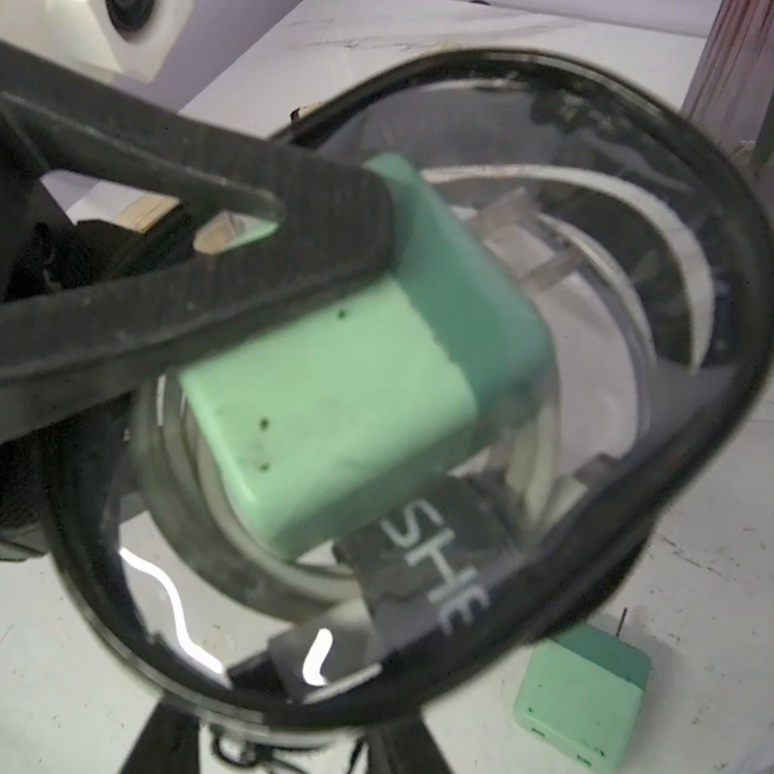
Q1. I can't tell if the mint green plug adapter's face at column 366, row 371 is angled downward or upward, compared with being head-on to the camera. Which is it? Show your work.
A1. Normal (right, down, forward): x=0.03, y=-0.34, z=-0.94
Result: up

